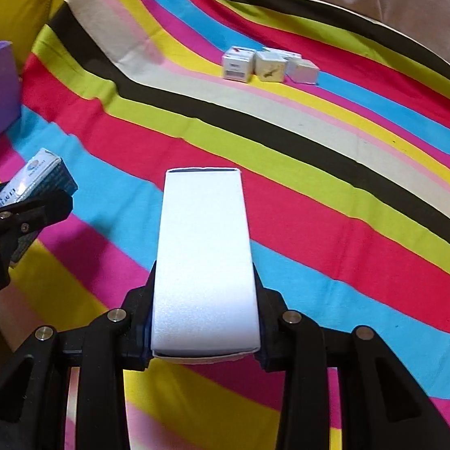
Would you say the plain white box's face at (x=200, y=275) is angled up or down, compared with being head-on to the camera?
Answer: up
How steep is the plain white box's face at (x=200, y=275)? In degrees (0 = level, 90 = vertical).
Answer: 2 deg
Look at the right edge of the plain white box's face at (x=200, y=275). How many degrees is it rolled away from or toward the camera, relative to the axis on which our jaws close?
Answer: 0 deg
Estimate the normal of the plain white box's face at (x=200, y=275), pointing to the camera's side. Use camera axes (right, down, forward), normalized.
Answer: x=0.07, y=-0.56, z=-0.83
